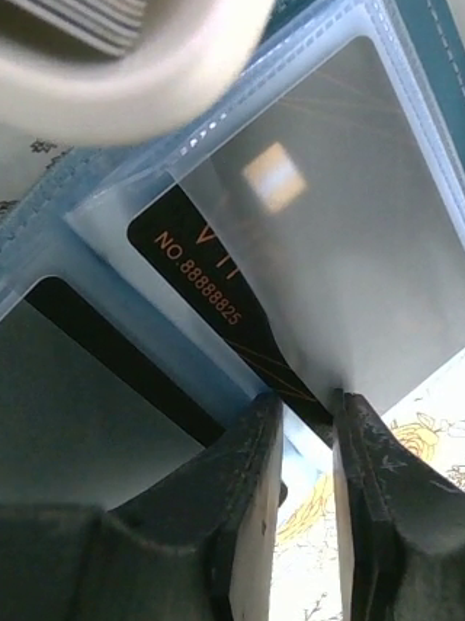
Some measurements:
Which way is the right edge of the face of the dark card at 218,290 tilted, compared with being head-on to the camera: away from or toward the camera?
Away

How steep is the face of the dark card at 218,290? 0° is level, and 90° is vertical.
2°

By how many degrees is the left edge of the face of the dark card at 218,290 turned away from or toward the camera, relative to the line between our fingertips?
27° toward

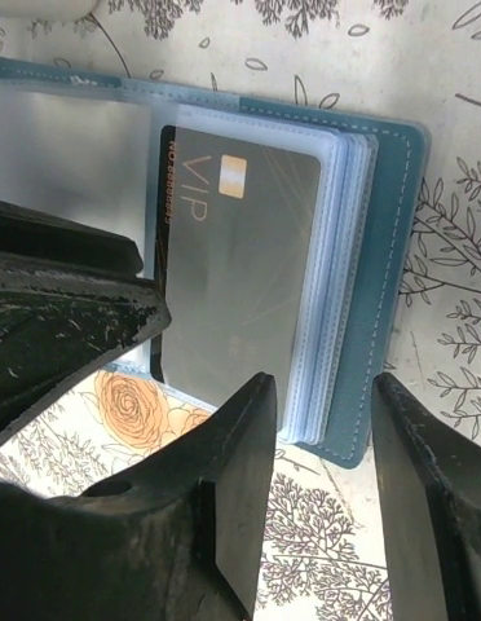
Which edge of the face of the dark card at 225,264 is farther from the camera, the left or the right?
Left

